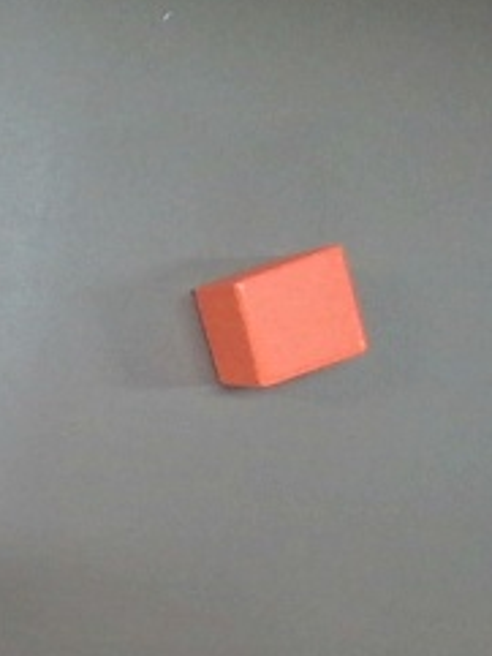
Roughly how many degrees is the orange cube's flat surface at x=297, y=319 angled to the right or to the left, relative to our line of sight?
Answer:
26 degrees right
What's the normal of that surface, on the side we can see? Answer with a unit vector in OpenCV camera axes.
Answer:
[0.41, 0.03, -0.91]
